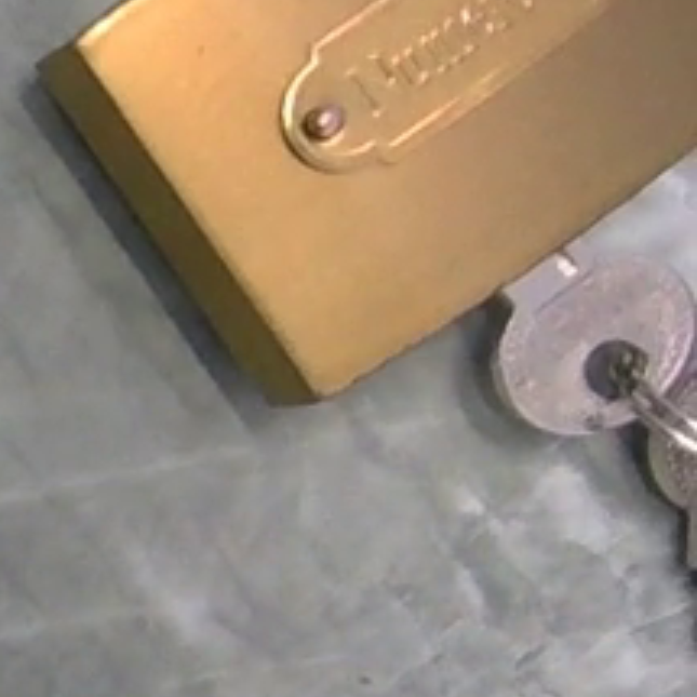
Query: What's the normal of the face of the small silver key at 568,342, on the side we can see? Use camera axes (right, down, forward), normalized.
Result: [0.64, 0.05, -0.76]
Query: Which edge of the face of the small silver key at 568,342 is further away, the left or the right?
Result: The right edge
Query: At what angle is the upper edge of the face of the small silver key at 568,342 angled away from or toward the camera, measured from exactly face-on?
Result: 5° toward the camera
